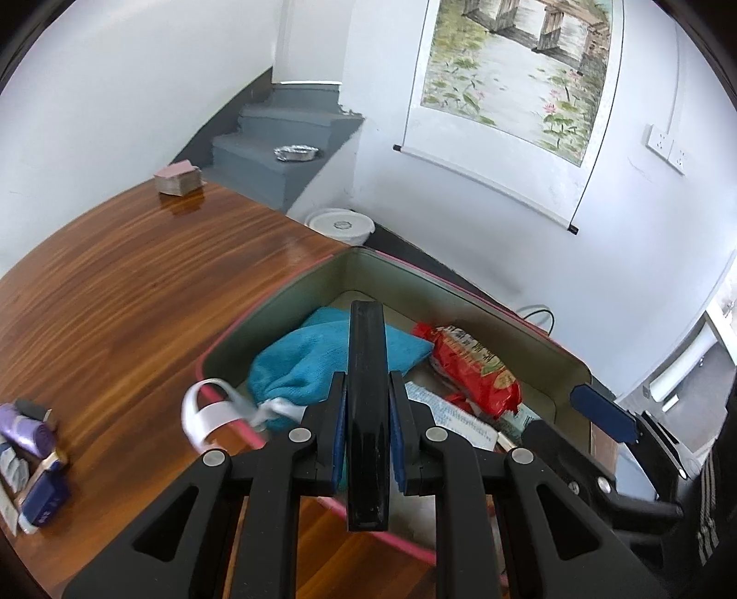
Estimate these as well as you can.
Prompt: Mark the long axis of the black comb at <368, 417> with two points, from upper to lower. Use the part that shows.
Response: <367, 300> and <368, 532>

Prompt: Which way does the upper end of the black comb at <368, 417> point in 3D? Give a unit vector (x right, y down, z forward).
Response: x=-0.01, y=-0.84, z=0.54

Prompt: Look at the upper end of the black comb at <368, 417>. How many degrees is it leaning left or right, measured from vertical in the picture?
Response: 0°.

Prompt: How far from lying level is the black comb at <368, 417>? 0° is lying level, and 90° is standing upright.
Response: 14°.

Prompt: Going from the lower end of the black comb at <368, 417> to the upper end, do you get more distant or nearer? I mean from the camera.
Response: More distant.

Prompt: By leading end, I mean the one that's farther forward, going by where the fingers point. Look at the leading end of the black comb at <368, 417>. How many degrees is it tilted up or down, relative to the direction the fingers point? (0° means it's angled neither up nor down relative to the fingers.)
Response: Up by 44°.

